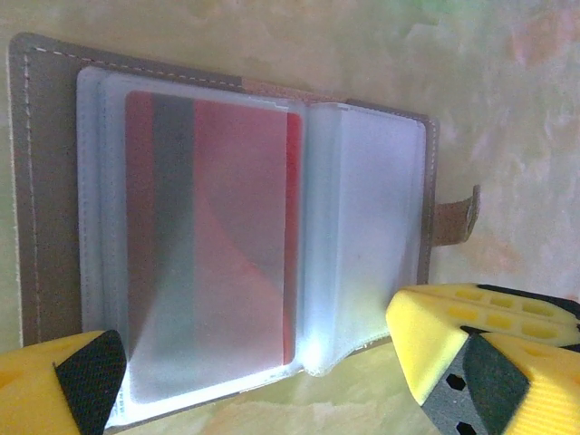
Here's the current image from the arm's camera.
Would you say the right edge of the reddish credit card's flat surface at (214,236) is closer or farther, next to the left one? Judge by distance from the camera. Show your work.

Normal (right, down, forward): [0.56, 0.07, -0.82]
Result: Farther

